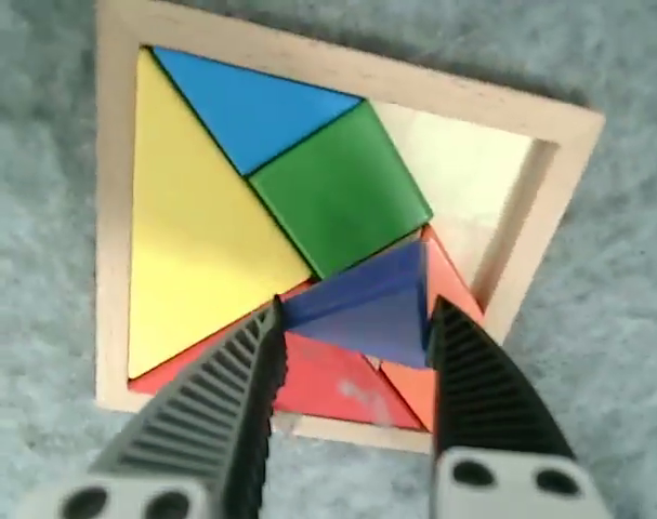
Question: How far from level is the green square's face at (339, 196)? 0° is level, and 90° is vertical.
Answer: 1°

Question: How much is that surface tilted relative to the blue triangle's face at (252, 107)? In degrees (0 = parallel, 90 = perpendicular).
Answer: 1°

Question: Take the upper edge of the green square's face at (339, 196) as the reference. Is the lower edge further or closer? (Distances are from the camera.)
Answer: further

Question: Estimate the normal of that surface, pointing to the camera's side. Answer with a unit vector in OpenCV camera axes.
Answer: x=0.01, y=0.47, z=-0.88

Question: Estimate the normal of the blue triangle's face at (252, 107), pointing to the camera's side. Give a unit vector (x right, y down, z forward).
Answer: x=-0.01, y=0.48, z=-0.88

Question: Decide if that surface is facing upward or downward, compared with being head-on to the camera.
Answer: down

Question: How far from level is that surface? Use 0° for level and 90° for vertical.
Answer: 1°

